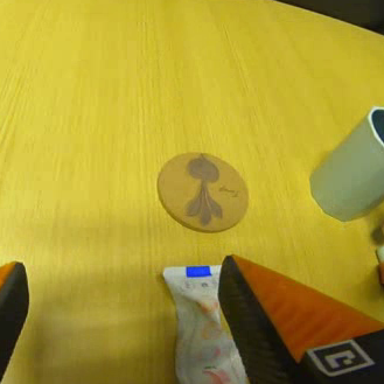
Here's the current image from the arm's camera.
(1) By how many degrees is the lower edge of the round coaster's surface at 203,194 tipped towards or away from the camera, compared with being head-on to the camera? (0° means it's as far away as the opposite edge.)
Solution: Towards by 33 degrees.
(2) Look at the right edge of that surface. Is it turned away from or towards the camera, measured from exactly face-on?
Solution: Away.
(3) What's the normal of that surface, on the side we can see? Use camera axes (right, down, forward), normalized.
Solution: [0.36, -0.51, -0.78]
